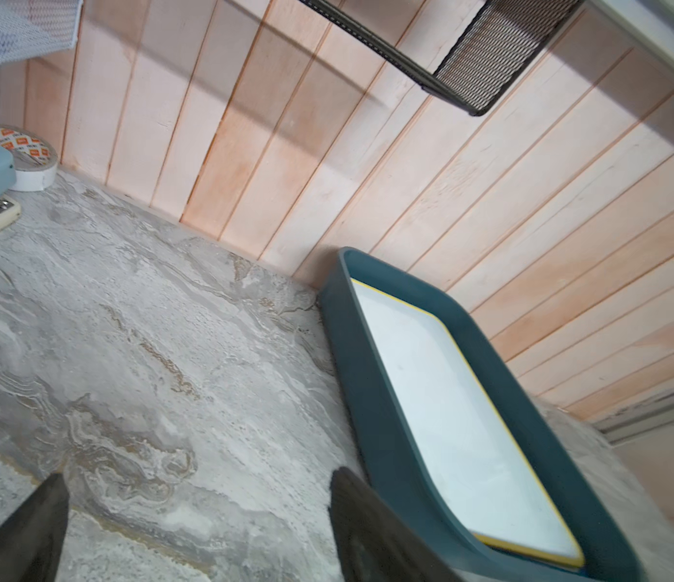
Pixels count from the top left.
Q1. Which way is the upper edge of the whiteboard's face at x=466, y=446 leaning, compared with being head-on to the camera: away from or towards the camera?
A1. away from the camera

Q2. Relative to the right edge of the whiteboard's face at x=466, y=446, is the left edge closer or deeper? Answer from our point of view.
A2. closer

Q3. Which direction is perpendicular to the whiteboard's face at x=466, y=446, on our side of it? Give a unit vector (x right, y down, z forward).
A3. [0.61, -0.65, -0.45]

